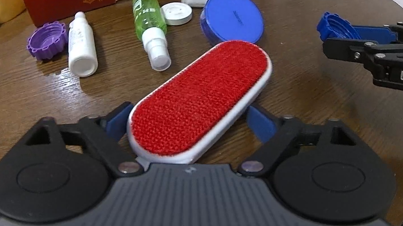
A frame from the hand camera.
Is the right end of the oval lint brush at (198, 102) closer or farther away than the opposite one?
Farther away

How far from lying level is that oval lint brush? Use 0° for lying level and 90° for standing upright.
1 degree

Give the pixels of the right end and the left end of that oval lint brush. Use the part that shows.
(258, 45) and (136, 156)

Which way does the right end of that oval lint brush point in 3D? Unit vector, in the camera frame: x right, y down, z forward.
(0.66, -0.64, 0.40)

